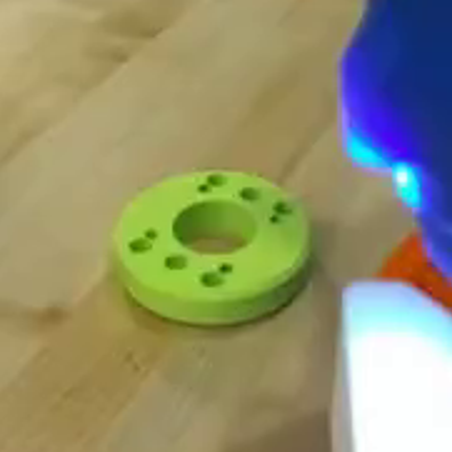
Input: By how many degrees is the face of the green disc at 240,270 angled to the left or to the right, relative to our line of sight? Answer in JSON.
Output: {"direction": "none", "degrees": 0}
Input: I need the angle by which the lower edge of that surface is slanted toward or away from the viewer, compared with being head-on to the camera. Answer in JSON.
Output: {"direction": "toward", "degrees": 46}
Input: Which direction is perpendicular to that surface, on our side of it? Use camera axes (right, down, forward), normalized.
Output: x=-0.01, y=-0.75, z=-0.66
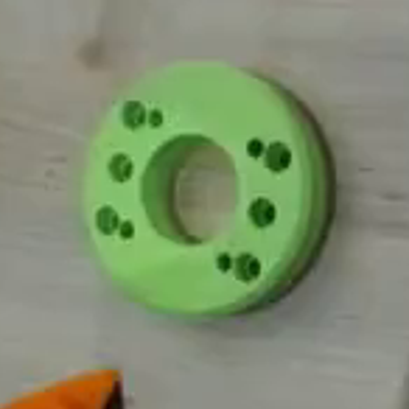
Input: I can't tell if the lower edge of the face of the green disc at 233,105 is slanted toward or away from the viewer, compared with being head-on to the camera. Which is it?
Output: toward
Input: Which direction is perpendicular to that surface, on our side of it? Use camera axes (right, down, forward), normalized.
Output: x=-0.46, y=-0.08, z=-0.88
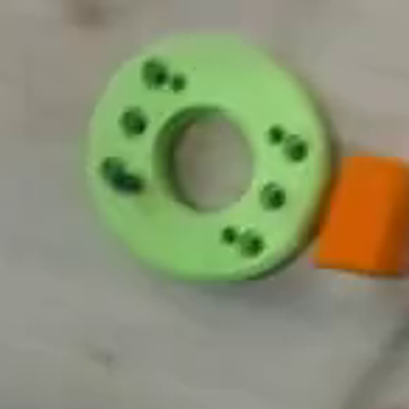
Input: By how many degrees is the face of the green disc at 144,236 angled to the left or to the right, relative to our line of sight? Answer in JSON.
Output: {"direction": "left", "degrees": 19}
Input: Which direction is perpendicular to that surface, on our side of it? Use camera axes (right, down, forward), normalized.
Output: x=-0.28, y=-0.09, z=-0.96
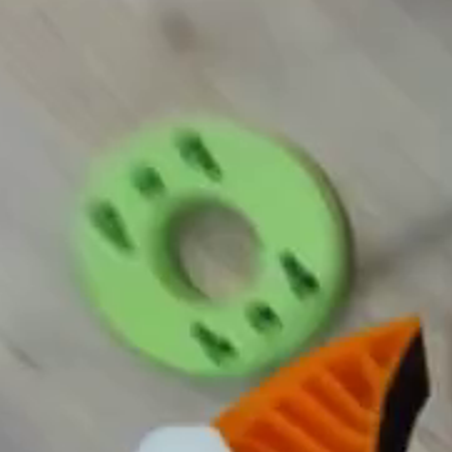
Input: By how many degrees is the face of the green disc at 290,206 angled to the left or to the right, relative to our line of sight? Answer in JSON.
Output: {"direction": "left", "degrees": 15}
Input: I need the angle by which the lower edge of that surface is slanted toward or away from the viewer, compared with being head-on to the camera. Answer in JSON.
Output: {"direction": "away", "degrees": 4}
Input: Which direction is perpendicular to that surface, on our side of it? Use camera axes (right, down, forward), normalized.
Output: x=-0.32, y=0.09, z=-0.94
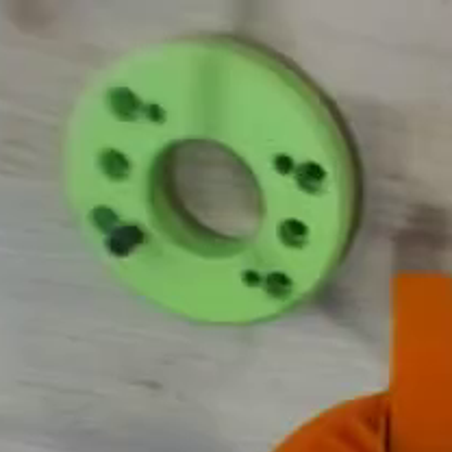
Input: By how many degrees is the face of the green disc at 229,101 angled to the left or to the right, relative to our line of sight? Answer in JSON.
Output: {"direction": "left", "degrees": 17}
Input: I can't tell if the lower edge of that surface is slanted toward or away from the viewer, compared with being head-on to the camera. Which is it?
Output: away
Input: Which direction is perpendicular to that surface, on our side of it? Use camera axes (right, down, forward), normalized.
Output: x=-0.28, y=0.35, z=-0.89
